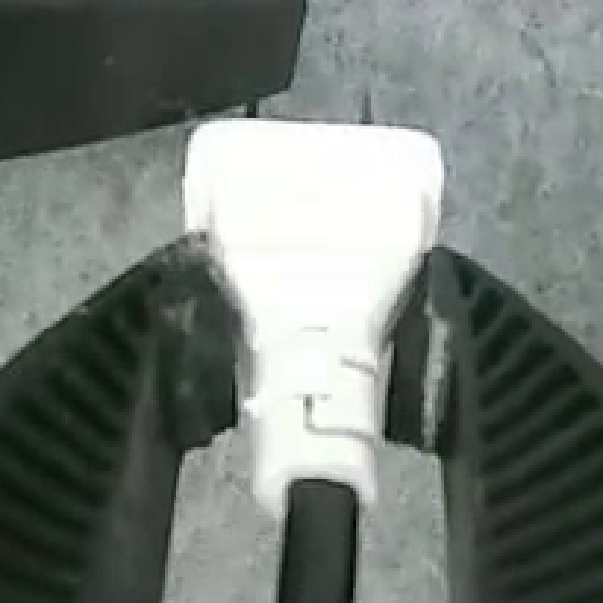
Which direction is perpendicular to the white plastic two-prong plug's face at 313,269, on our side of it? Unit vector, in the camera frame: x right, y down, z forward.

[-0.07, -0.01, -1.00]

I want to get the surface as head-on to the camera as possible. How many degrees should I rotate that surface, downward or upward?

turn it down by 2 deg

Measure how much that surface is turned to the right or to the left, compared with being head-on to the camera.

left by 4 deg

